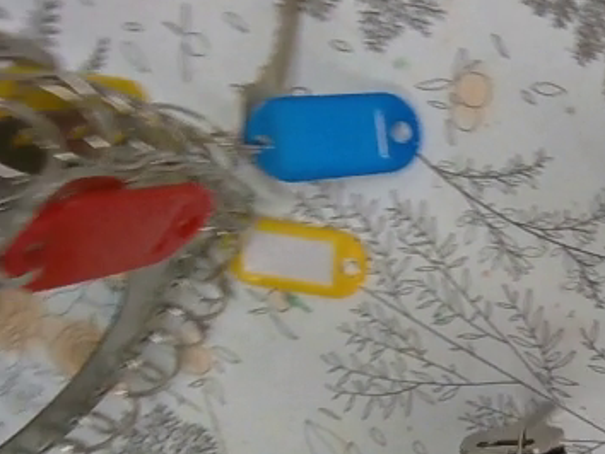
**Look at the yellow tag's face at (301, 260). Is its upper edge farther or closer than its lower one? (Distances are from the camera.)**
closer

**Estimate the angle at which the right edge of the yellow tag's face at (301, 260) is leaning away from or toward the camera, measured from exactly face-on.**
toward the camera by 26 deg

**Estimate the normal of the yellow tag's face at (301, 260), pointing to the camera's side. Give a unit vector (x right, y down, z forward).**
x=-0.44, y=0.14, z=-0.89

